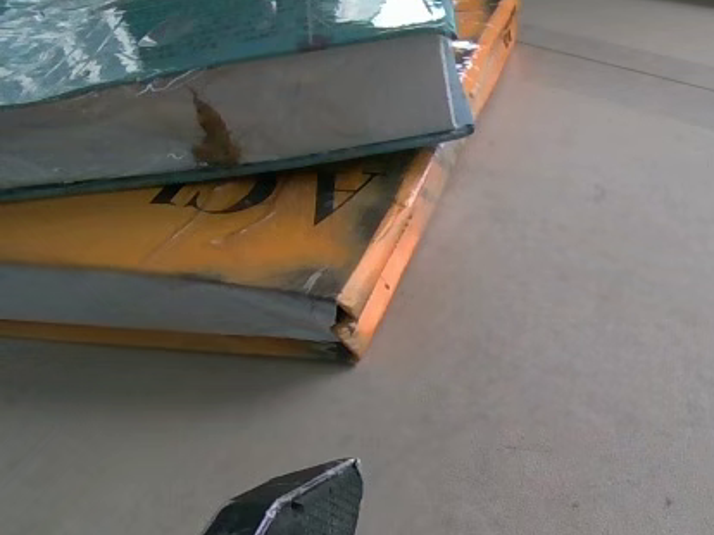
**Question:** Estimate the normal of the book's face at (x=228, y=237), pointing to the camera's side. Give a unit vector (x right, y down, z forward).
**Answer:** x=-0.17, y=-0.80, z=-0.58

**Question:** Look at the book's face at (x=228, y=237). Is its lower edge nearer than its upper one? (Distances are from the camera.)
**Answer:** yes

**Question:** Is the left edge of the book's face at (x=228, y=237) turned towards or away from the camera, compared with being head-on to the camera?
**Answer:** away from the camera

